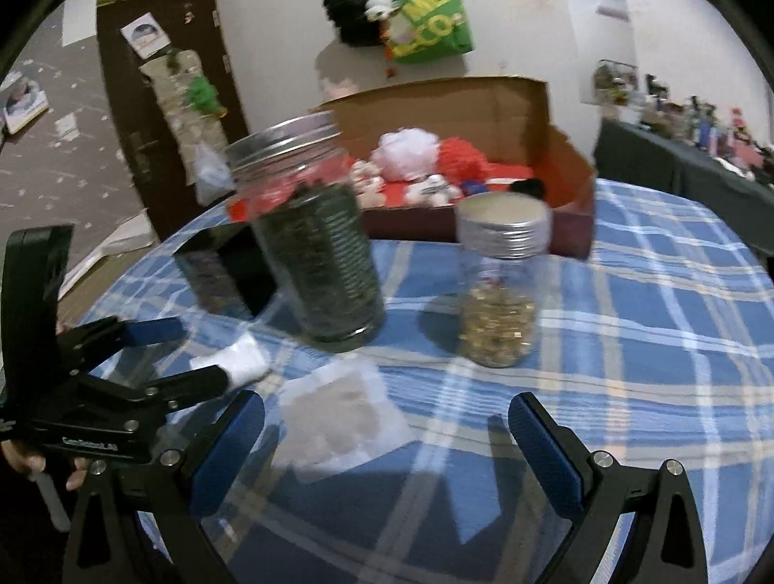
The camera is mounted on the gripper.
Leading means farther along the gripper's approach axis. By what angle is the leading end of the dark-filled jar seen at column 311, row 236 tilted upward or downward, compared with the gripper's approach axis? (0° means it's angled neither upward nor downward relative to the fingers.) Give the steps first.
Ends: lower column 354, row 346; upper column 274, row 125
Axis, upper to lower (right, down, forward): x=0.20, y=0.80, z=0.57
Fingers: x=-0.01, y=-0.20, z=0.98
Result: Downward by 66 degrees.

